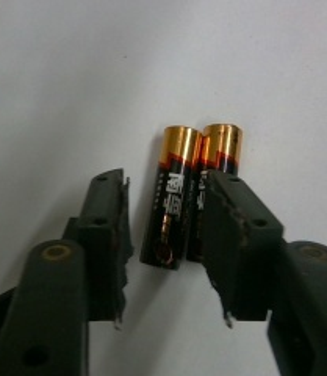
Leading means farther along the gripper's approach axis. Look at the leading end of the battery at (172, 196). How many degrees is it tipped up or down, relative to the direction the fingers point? Up by 66°
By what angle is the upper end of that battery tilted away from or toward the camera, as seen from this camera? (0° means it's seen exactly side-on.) Away by 6°
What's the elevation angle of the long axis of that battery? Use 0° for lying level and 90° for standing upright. 1°
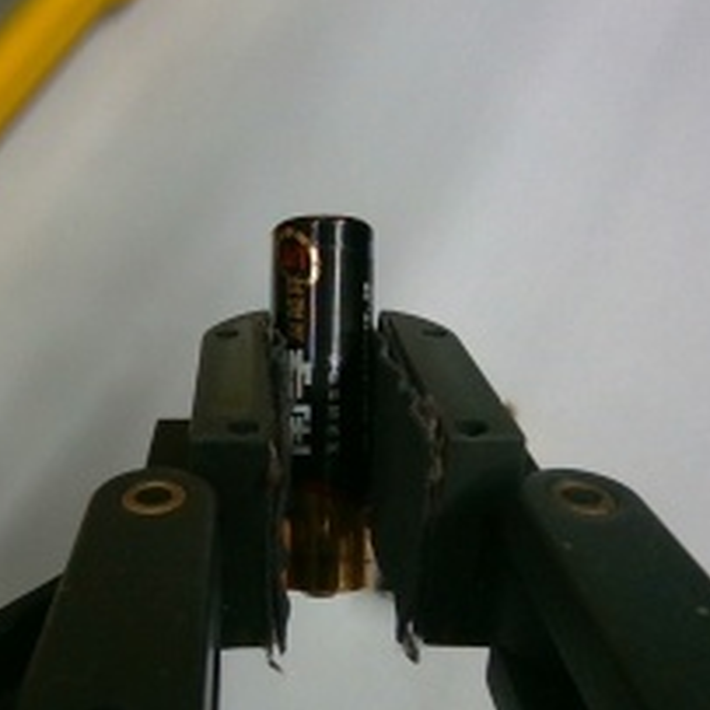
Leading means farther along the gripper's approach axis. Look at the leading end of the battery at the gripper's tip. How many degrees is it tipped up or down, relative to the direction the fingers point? Up by 61°
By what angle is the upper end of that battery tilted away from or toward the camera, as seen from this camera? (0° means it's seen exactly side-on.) Away by 8°
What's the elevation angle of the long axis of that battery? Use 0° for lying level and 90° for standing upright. 10°
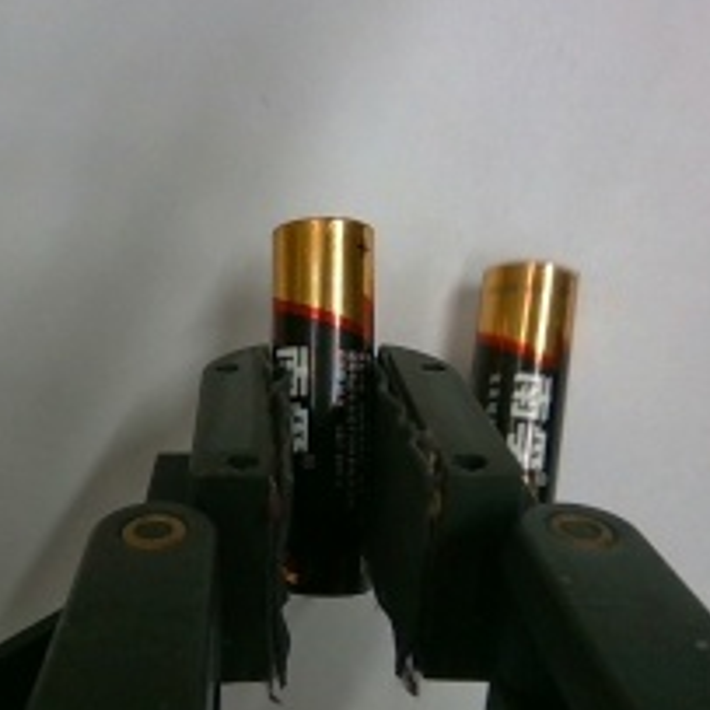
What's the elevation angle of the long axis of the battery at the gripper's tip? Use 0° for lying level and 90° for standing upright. 13°
